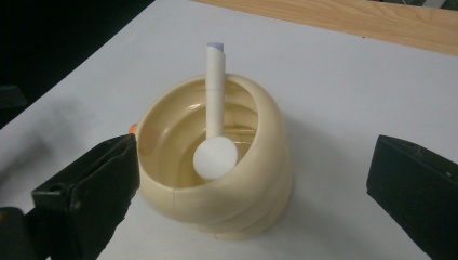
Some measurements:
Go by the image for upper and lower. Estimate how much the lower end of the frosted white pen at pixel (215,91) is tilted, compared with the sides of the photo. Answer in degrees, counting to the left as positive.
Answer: 1
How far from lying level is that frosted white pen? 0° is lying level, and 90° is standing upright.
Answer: 47 degrees
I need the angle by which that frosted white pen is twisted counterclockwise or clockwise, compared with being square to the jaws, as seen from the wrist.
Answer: 1 degree CW
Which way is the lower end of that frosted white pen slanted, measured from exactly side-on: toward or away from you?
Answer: Away
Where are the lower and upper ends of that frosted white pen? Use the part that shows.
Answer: (214,138) and (216,42)
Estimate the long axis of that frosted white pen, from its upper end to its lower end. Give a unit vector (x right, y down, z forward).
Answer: x=-0.03, y=0.95, z=0.30
